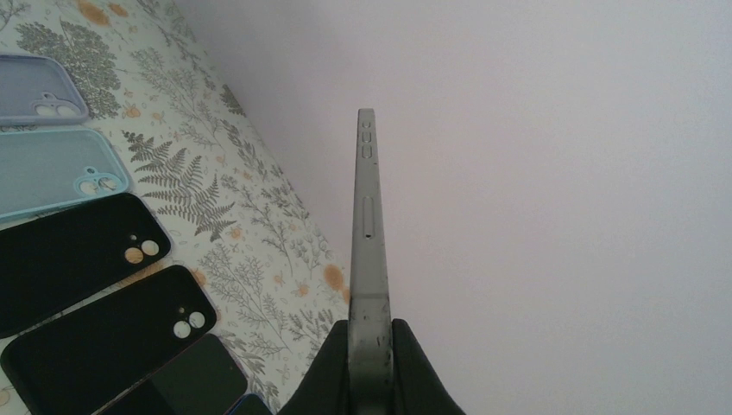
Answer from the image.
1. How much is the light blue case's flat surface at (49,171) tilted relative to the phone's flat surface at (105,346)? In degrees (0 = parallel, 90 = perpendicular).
2 degrees
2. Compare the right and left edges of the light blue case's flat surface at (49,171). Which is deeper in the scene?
The right edge
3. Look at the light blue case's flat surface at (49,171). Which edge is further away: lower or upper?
The upper edge
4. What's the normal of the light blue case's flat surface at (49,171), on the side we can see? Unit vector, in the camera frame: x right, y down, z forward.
(0.72, -0.46, -0.52)
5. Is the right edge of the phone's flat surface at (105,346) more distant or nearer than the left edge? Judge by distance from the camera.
More distant
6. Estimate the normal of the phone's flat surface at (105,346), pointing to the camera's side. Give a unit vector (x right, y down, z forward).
(0.74, -0.44, -0.51)
